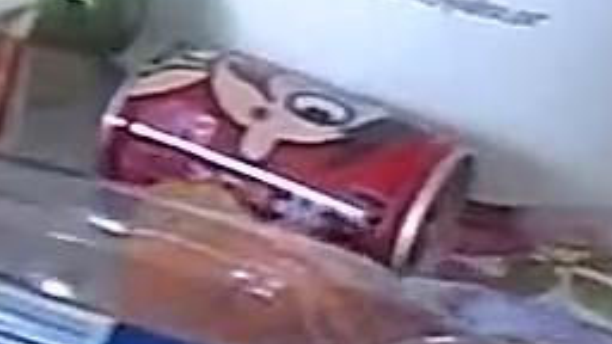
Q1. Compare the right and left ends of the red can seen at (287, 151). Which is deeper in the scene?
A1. The left end.

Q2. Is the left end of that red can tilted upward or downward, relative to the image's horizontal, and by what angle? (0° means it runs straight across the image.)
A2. Upward by 21°.

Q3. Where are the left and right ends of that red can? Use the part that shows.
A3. (114, 89) and (459, 219)

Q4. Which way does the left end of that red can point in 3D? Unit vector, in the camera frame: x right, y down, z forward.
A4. [-0.89, -0.36, 0.29]

